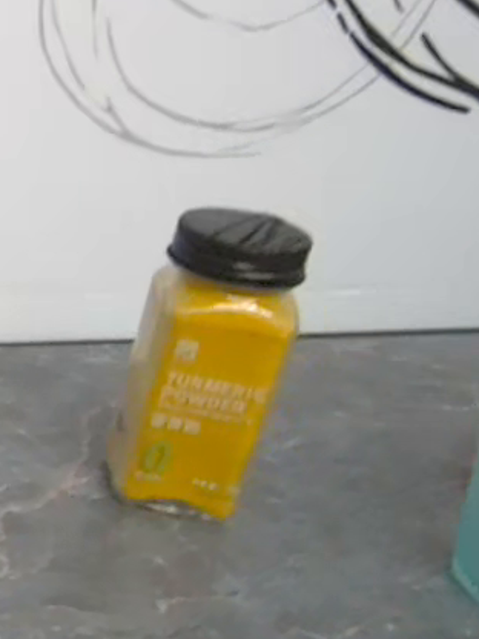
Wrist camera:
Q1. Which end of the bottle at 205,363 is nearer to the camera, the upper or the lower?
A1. the upper end

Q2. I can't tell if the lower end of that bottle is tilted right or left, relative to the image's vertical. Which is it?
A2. left

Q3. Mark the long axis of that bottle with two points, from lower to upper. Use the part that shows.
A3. 164,511 and 248,211

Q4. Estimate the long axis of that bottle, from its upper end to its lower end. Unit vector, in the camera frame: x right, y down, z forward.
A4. x=-0.23, y=0.91, z=0.33

